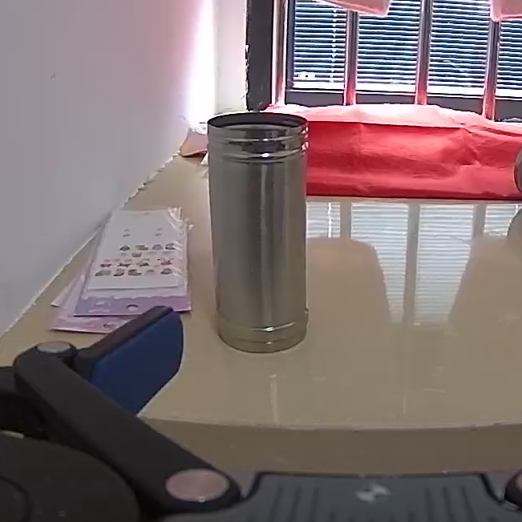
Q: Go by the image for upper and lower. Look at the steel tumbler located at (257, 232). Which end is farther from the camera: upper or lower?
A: the lower end
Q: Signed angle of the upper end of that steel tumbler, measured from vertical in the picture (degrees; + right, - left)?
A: -1
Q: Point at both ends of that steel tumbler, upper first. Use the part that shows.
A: (257, 111) and (261, 353)
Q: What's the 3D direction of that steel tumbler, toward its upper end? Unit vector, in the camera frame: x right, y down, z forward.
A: [-0.01, -0.93, -0.36]
